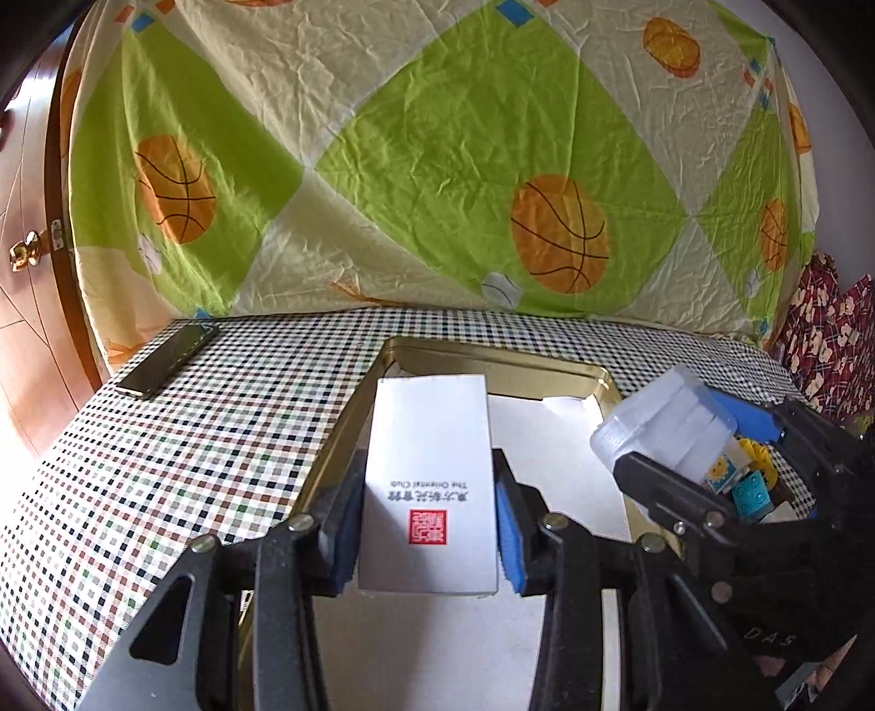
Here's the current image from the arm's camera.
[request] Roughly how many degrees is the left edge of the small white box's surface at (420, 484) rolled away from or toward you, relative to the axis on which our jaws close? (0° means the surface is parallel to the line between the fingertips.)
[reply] 4 degrees away
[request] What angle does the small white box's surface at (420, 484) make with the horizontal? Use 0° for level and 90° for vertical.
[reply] 20 degrees
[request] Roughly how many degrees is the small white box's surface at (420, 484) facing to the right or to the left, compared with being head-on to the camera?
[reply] 5 degrees left
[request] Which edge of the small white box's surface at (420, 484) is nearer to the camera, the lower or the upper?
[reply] Lower
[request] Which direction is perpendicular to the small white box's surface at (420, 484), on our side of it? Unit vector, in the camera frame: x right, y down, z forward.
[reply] [-0.03, -0.66, -0.75]
